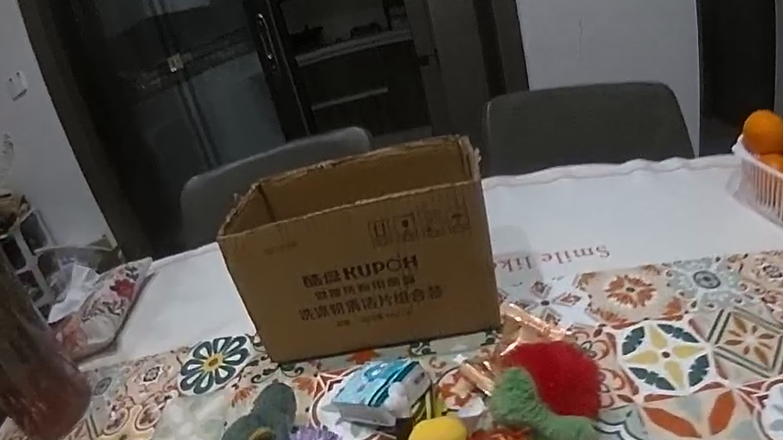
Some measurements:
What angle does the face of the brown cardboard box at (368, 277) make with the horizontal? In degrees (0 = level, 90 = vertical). 90°
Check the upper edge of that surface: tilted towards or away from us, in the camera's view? Towards
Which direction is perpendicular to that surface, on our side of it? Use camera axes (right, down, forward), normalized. (-0.05, 0.44, -0.90)
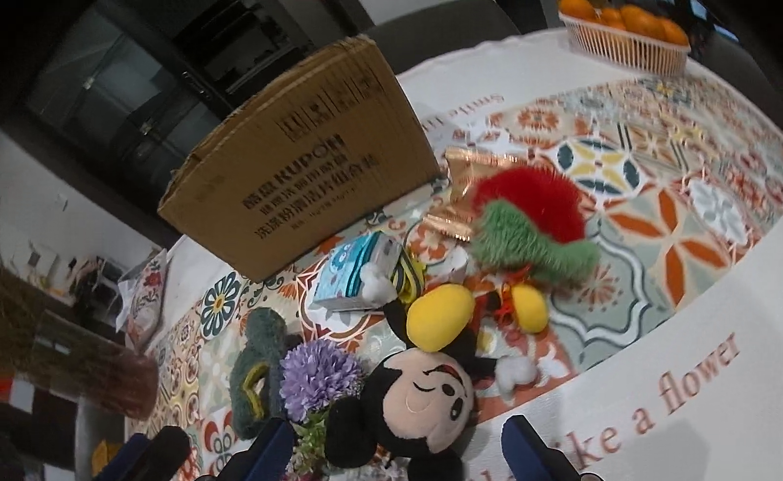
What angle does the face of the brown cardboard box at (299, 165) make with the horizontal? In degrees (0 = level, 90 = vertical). 89°
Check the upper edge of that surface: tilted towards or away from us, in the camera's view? Towards
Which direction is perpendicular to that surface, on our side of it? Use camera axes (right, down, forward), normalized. (0.27, 0.66, -0.70)
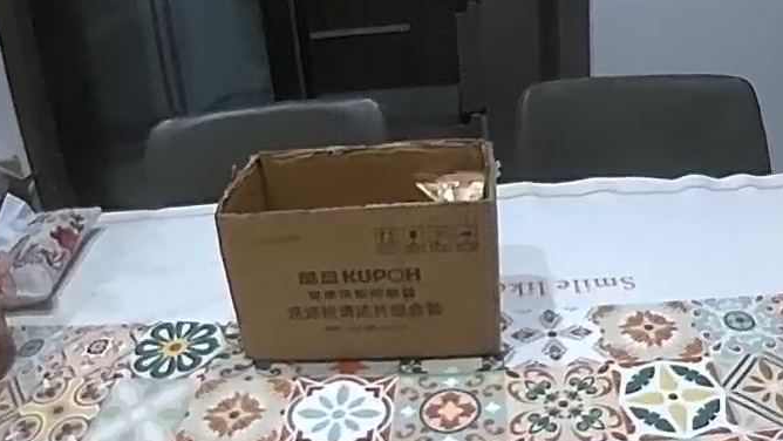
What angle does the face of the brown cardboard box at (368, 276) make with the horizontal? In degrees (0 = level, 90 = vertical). 90°
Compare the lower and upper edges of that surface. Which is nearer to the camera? Upper
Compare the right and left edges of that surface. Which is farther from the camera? Left
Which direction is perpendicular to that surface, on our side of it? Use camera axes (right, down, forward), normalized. (-0.11, 0.46, -0.88)
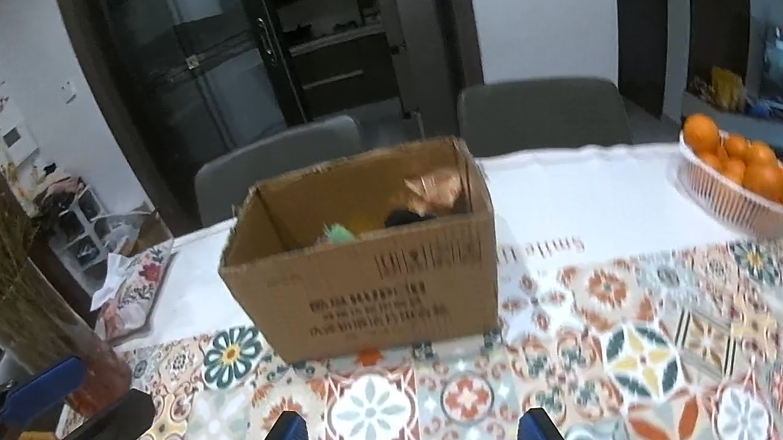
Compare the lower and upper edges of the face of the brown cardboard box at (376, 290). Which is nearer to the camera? Upper
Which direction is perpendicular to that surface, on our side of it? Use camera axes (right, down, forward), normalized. (0.02, 0.59, -0.81)
